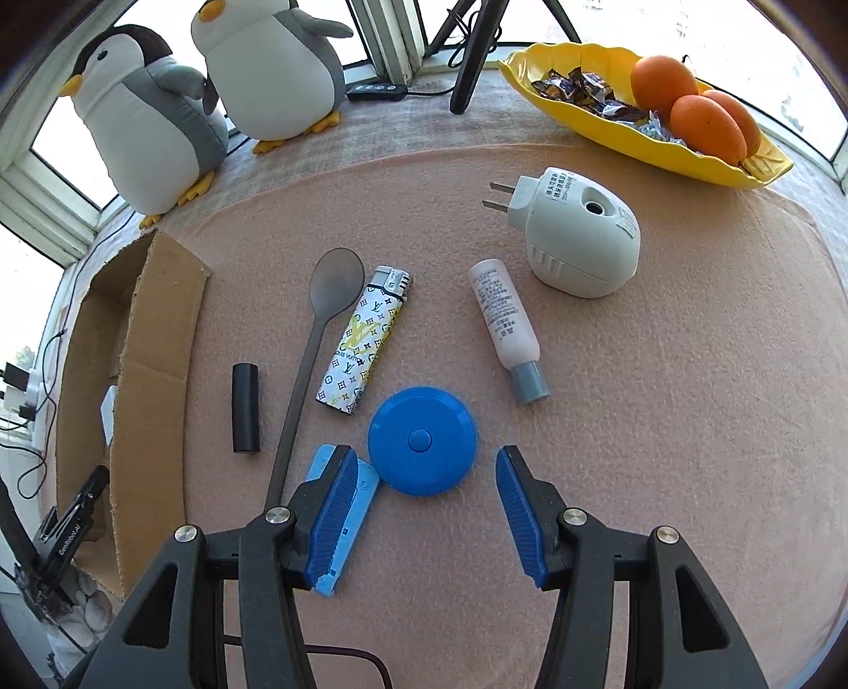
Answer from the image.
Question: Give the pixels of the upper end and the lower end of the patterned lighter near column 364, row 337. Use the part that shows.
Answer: column 397, row 268 and column 333, row 407

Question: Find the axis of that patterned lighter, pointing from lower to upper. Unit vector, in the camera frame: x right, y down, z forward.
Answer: x=0.37, y=-0.89, z=0.26

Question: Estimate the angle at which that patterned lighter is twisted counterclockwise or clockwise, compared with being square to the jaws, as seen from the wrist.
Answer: CW by 24°

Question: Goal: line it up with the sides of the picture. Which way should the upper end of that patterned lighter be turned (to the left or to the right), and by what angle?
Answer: turn it left by 25°

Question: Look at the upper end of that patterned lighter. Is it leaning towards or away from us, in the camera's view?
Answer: away

